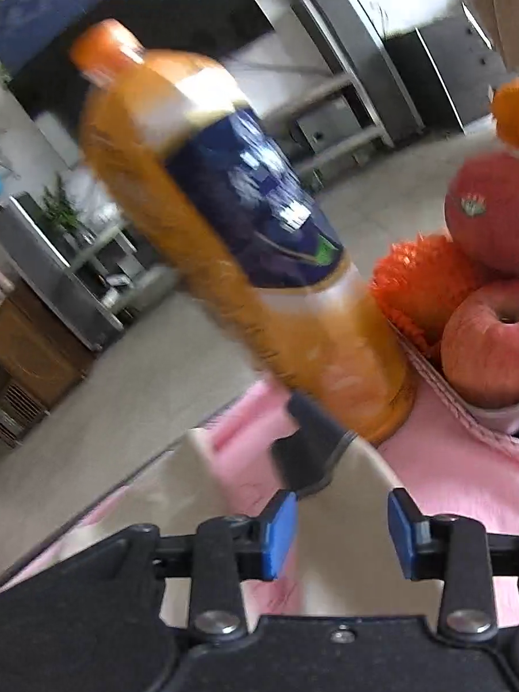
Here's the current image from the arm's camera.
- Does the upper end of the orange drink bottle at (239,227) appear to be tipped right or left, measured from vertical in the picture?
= Left
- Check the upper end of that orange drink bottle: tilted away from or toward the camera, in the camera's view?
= Toward the camera
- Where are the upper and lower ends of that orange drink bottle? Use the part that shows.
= (89,28) and (391,435)
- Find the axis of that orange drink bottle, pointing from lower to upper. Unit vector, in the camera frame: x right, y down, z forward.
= (-0.59, -0.71, -0.39)
